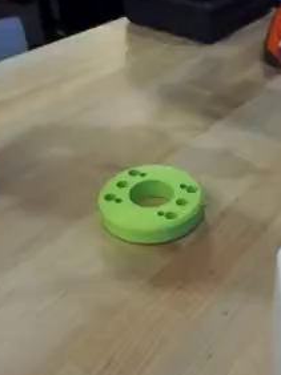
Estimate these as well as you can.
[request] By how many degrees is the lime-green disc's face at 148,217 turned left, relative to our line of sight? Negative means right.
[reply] 7
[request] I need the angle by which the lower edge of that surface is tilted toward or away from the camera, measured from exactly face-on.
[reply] toward the camera by 48 degrees
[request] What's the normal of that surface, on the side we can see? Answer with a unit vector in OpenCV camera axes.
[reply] [-0.08, -0.78, -0.62]
